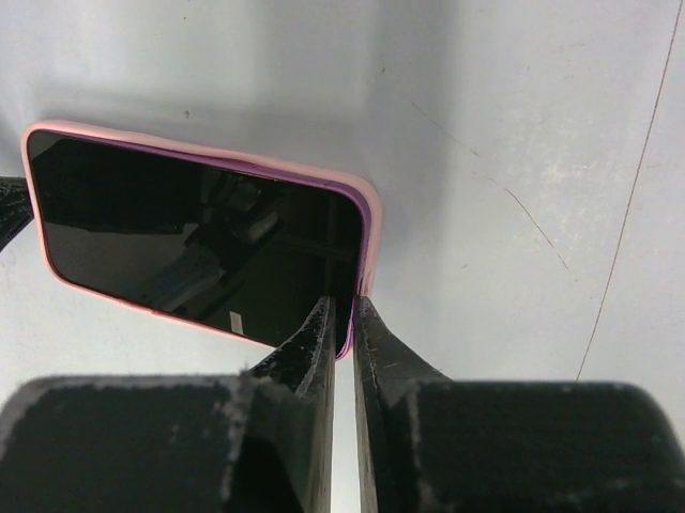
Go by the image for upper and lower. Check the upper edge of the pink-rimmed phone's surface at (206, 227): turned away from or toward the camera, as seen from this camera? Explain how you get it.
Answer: Normal (right, down, forward): x=-0.28, y=0.41, z=-0.87
Result: Toward.
